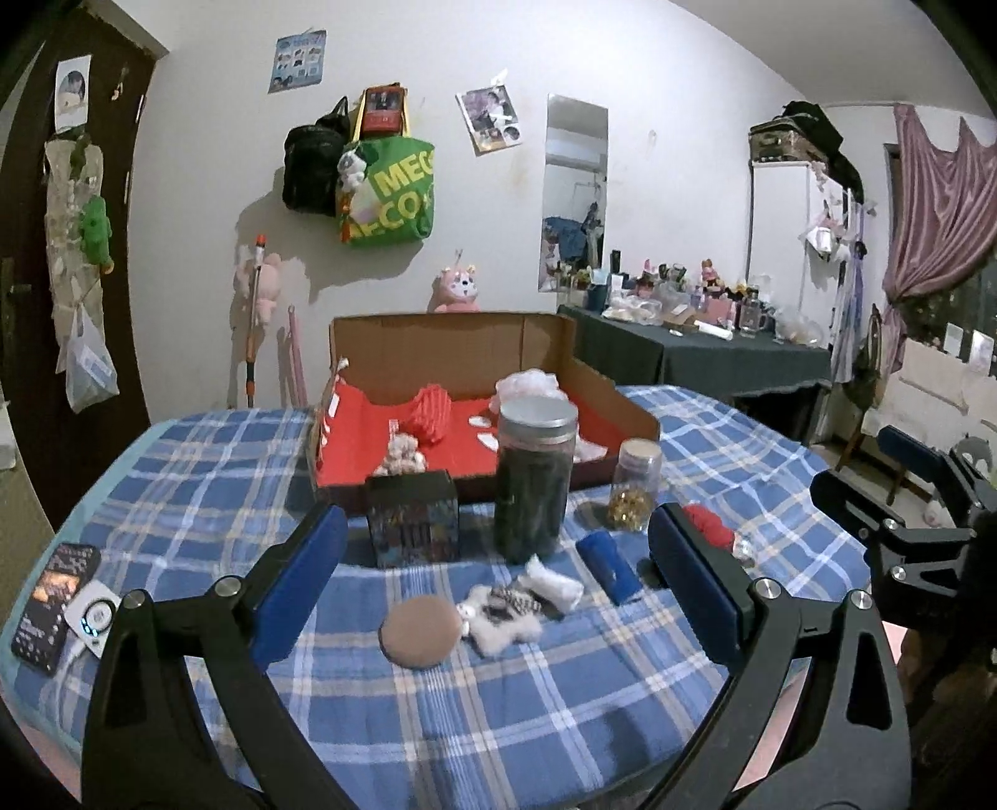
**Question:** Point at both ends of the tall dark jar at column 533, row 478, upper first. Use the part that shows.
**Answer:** column 540, row 391 and column 526, row 565

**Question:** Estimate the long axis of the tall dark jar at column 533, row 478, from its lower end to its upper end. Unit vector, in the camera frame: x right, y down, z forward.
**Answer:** x=0.03, y=-0.94, z=-0.33

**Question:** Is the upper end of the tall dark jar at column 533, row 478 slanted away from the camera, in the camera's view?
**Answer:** No.

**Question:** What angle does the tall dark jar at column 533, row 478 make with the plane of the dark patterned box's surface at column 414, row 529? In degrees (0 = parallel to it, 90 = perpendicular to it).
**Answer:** 3 degrees.

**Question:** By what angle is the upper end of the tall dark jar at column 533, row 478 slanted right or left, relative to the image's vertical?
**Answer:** 5 degrees right.

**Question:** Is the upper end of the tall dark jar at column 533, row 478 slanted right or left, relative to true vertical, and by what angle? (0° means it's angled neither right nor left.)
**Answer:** 2 degrees left.

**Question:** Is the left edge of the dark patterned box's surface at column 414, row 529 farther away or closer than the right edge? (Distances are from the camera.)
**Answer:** Closer.

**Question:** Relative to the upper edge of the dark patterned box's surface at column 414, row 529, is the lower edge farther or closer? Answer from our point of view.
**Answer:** Farther.

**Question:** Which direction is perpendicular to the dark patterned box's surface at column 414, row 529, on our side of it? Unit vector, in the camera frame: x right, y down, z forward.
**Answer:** x=0.32, y=0.37, z=-0.87

